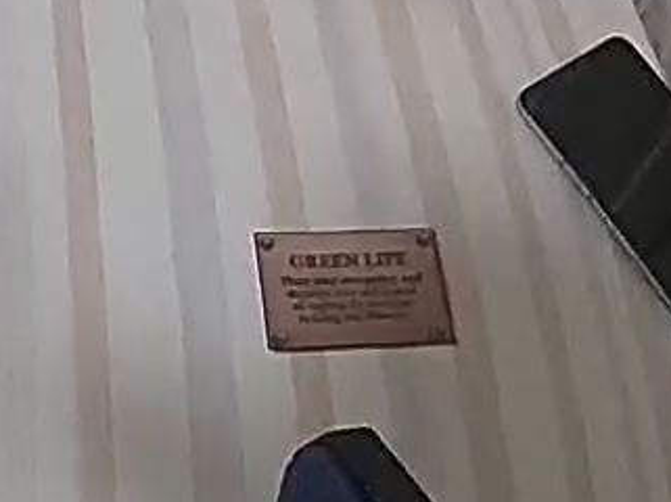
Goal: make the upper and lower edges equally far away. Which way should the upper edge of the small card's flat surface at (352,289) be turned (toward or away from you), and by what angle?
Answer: turn it 29° toward me
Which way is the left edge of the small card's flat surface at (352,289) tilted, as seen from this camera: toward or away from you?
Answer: toward me
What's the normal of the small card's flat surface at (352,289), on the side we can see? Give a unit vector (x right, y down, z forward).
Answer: x=0.26, y=-0.50, z=-0.83
